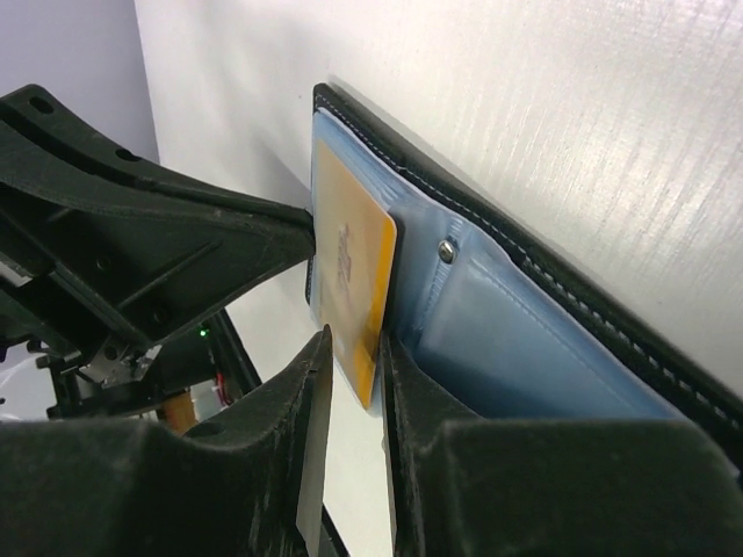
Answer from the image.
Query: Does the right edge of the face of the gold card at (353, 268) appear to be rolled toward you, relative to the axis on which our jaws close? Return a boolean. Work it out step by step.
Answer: Normal (right, down, forward): (-0.88, 0.20, -0.43)
Line between the fingertips: (1.00, -0.01, -0.01)
Result: True
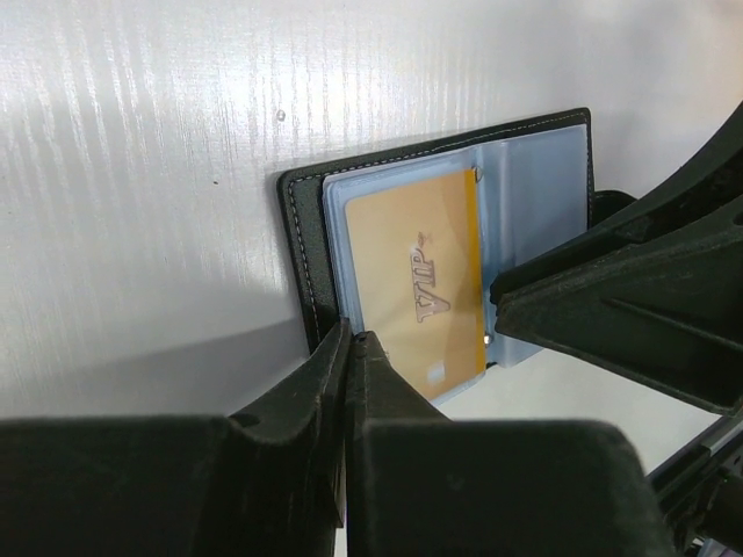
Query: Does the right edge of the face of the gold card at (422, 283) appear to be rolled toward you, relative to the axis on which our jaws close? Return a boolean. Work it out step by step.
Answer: Normal (right, down, forward): (0.54, 0.21, -0.82)
Line between the fingertips: (1.00, 0.00, -0.01)
Result: False
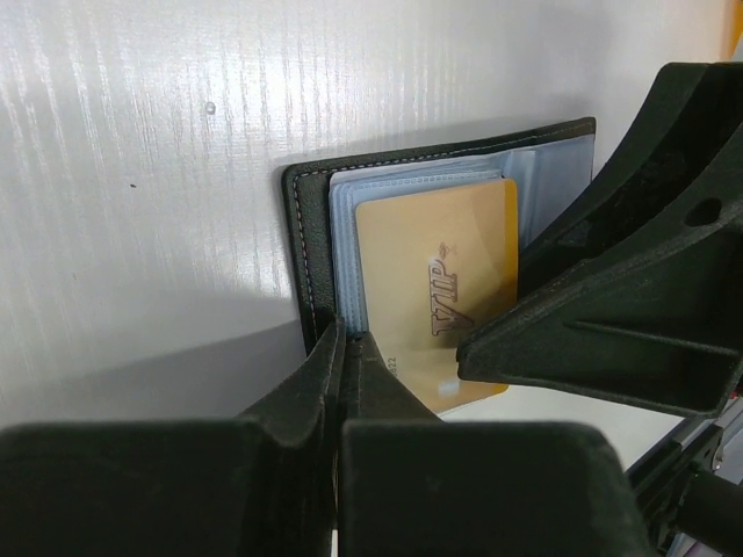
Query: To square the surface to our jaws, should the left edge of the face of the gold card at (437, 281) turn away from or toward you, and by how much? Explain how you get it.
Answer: Normal (right, down, forward): (0.28, 0.22, -0.93)
Line between the fingertips: (1.00, 0.00, -0.01)
Result: Turn it away from me by 17°
